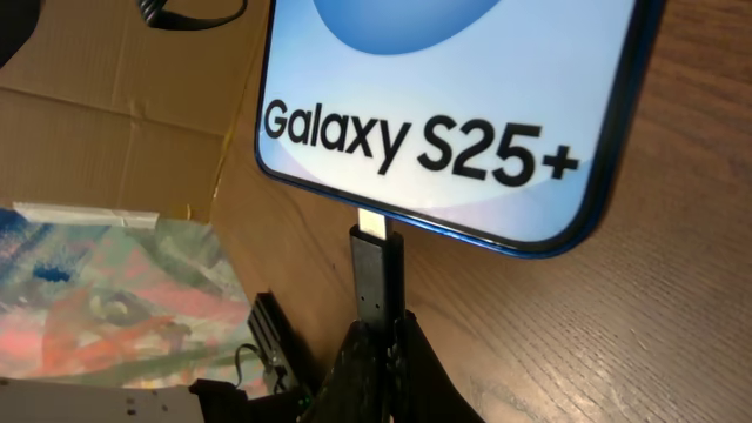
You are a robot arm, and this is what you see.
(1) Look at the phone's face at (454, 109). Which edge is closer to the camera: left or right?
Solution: Right
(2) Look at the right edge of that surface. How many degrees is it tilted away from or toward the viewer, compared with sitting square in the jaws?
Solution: Toward by 32°
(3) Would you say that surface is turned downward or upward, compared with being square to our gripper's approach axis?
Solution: Up
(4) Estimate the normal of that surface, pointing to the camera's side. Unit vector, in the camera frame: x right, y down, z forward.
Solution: (-0.52, -0.01, -0.85)
